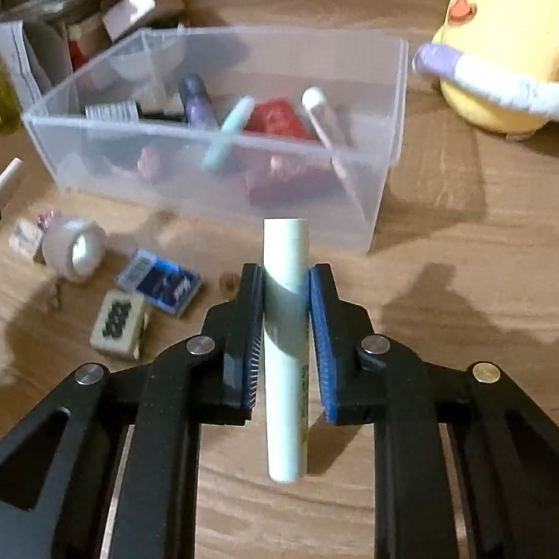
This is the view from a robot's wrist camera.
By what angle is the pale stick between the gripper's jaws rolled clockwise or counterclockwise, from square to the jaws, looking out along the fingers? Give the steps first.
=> Ends: upper (286, 219); lower (286, 482)
Axis, lower to upper (right, down, forward): x=0.00, y=-0.98, z=-0.19
Fingers: x=0.00, y=-0.49, z=0.87
Result: 0 deg
